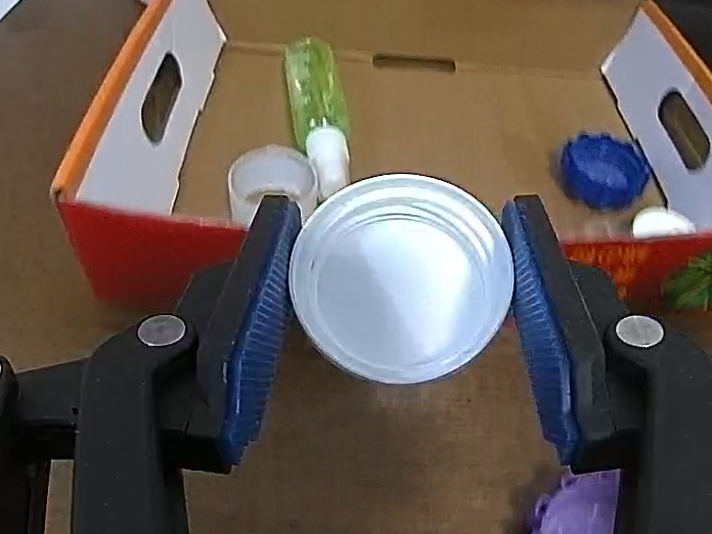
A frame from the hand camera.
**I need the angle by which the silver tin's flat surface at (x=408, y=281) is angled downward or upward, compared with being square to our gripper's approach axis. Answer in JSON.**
{"direction": "up", "degrees": 46}

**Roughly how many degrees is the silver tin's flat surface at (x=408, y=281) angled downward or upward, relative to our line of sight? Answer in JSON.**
{"direction": "up", "degrees": 9}

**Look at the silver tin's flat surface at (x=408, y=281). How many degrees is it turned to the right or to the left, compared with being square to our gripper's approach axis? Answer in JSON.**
{"direction": "left", "degrees": 3}

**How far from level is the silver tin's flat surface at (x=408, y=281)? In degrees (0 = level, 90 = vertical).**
30°

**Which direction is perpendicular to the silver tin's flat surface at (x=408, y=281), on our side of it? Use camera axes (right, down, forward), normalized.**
x=-0.09, y=-0.18, z=-0.98

